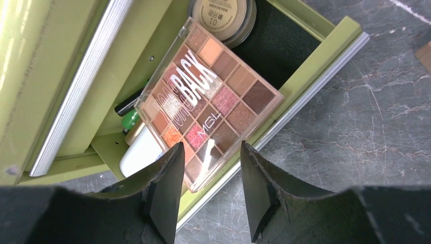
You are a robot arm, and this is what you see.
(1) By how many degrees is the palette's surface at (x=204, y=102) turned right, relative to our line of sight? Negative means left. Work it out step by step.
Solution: Normal (right, down, forward): x=-0.47, y=-0.08, z=-0.88
Result: -31
